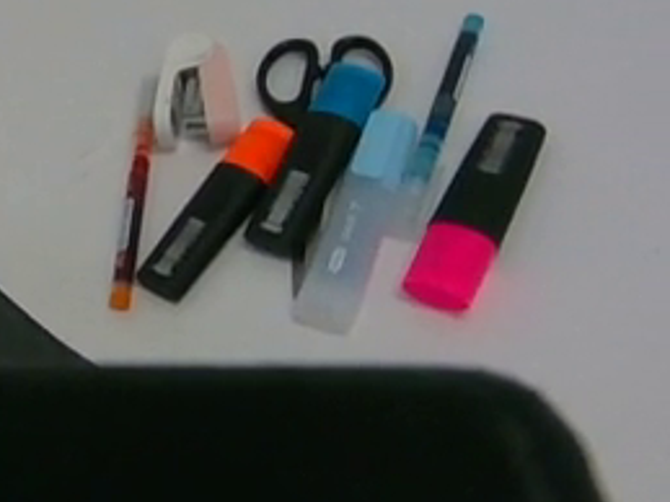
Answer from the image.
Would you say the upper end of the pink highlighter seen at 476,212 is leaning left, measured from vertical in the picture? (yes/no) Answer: no
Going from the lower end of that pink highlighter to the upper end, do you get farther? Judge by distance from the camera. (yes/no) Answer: yes
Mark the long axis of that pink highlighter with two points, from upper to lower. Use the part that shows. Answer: 521,115 and 431,306
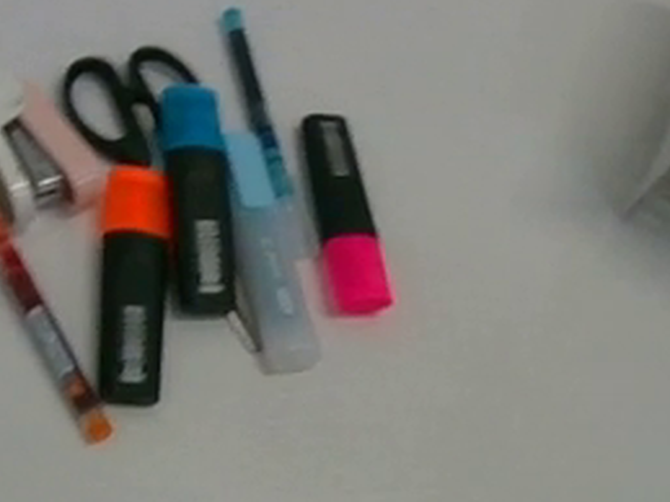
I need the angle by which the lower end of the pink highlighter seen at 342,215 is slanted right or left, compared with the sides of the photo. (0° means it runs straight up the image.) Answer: 12 deg right
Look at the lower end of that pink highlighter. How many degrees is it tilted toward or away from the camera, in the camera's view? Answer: 34 deg toward
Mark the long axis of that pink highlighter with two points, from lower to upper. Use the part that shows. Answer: 364,315 and 319,113
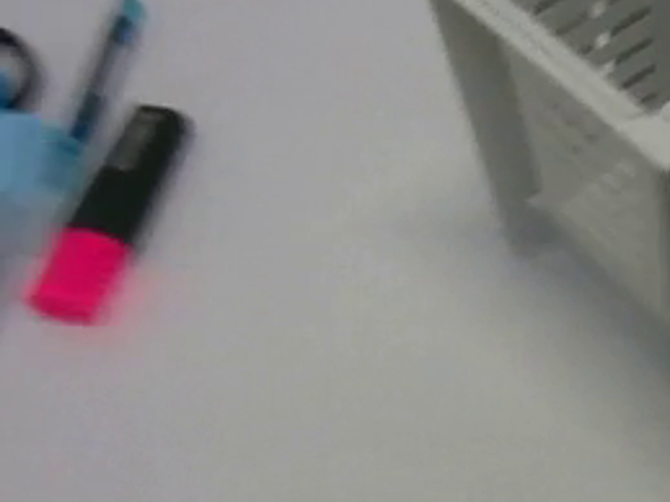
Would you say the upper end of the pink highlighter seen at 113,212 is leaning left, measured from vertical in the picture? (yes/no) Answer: no
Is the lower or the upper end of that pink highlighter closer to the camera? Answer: lower
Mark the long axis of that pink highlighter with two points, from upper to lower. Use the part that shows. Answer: 169,106 and 56,319
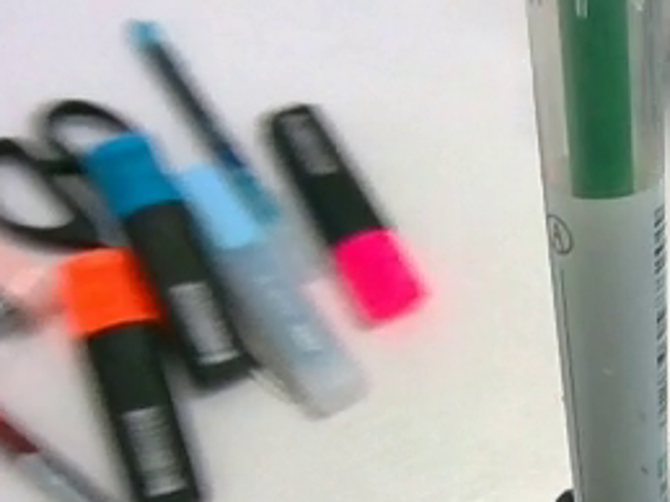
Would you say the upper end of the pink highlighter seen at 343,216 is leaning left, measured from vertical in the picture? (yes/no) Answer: yes
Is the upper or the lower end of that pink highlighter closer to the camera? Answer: lower
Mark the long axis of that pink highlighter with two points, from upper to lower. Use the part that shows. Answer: 284,109 and 398,316
